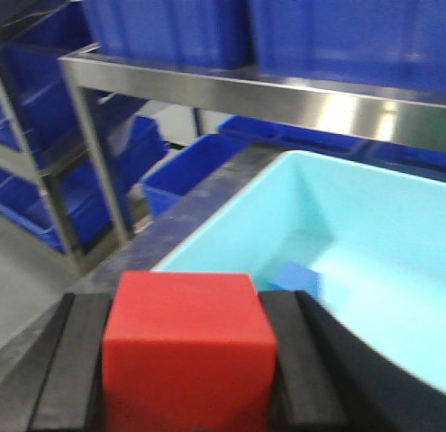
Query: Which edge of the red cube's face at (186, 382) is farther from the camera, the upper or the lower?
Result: the lower edge
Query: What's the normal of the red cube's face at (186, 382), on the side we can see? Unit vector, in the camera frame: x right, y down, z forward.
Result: x=0.11, y=0.36, z=-0.93
